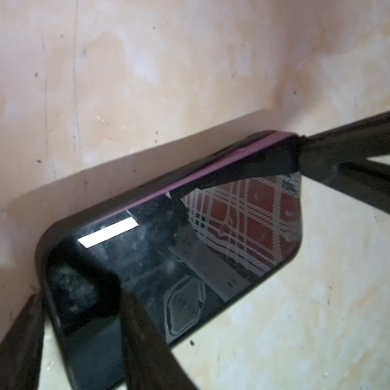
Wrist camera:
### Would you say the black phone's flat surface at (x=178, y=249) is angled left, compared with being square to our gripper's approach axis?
No.

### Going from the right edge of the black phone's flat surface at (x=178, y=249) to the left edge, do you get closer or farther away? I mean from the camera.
Closer.

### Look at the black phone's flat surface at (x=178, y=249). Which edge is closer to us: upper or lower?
The upper edge.

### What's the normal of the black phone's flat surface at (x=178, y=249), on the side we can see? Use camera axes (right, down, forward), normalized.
(0.71, 0.11, -0.69)

